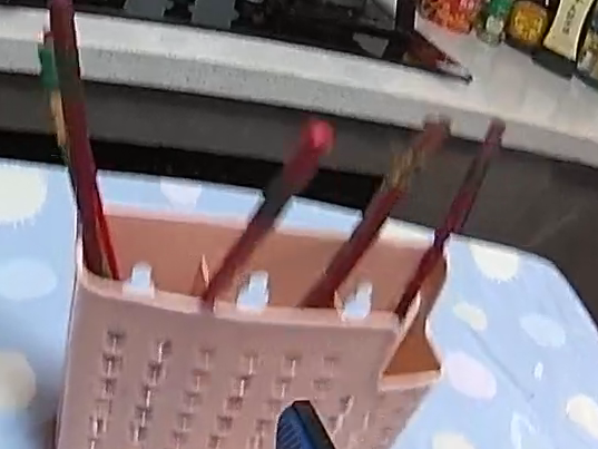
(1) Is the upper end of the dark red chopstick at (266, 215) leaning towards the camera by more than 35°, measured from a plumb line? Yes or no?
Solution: no
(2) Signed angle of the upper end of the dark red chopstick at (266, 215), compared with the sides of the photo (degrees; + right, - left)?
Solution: 35
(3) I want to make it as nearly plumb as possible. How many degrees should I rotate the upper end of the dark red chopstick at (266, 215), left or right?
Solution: turn it 12° left
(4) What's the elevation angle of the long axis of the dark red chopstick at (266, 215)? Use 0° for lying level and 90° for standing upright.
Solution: 70°
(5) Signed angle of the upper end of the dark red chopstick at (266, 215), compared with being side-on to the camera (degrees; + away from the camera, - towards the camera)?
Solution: -46
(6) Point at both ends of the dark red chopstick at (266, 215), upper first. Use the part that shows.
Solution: (328, 124) and (202, 305)
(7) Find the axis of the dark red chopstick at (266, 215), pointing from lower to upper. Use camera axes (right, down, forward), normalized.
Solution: (0.44, -0.57, -0.69)
